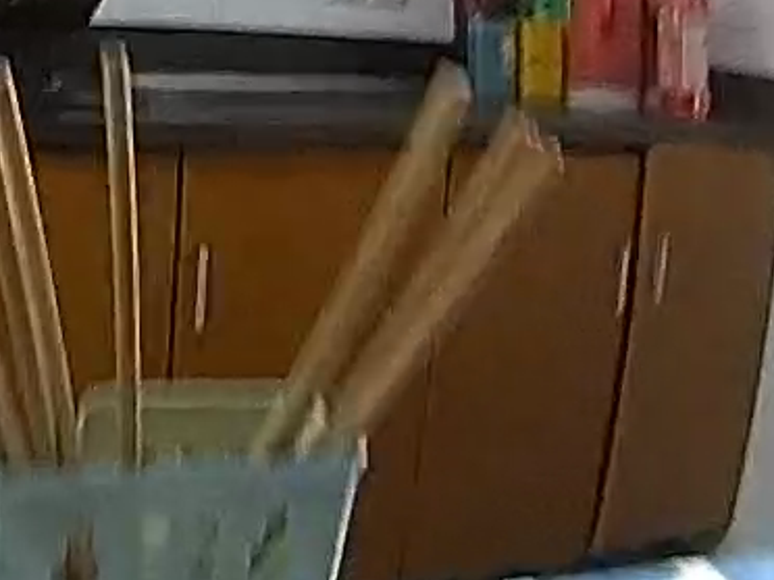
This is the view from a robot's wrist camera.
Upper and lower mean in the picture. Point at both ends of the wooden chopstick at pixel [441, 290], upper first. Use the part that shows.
[547, 136] and [329, 440]

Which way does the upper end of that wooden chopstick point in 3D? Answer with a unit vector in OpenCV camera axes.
[0.59, -0.79, -0.15]

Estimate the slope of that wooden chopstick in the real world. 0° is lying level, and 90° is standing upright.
60 degrees

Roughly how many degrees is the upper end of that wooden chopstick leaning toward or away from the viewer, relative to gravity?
3 degrees away

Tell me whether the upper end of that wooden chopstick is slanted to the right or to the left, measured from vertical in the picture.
right

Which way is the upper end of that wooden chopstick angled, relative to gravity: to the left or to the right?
right

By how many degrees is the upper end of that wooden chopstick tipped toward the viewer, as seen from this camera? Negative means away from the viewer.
7

